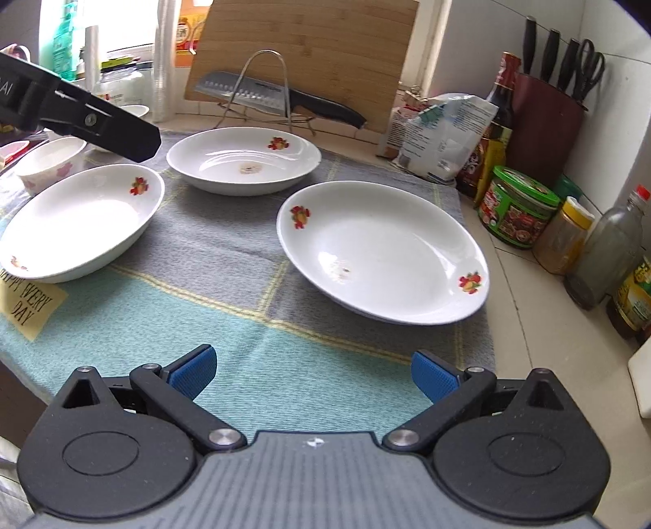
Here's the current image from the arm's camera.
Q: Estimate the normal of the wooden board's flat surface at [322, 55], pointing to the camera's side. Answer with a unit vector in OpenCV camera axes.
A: x=-0.14, y=0.34, z=-0.93
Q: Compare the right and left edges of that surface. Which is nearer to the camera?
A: right
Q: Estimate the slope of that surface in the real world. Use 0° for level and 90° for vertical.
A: 71 degrees
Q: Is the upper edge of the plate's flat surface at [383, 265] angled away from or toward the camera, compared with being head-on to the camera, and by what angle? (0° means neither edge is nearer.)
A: 49 degrees away
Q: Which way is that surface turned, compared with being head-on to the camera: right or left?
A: right
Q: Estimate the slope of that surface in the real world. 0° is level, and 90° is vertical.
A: 4 degrees
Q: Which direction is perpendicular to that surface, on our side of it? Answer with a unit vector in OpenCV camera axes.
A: x=0.11, y=-0.73, z=-0.67
